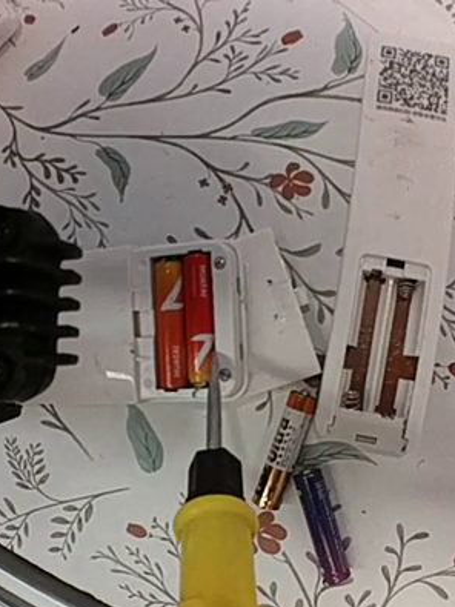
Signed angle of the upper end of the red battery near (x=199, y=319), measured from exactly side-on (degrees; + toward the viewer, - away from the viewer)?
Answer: -1
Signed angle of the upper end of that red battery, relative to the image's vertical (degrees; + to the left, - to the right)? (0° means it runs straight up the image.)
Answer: 2
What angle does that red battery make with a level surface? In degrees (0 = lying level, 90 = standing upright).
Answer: 5°.
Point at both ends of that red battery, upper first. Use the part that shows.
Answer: (x=197, y=252) and (x=202, y=386)
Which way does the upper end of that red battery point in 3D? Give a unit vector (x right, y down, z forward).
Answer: [-0.03, -1.00, 0.05]
